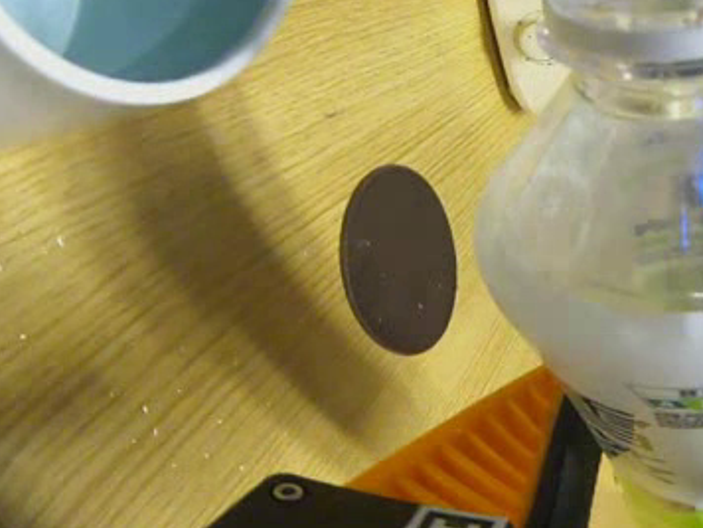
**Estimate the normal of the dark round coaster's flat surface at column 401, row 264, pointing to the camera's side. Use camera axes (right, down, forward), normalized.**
(0.75, -0.02, -0.66)

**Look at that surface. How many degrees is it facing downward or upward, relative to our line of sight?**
3 deg upward

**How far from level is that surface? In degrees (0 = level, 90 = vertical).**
1 deg

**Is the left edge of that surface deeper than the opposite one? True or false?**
false

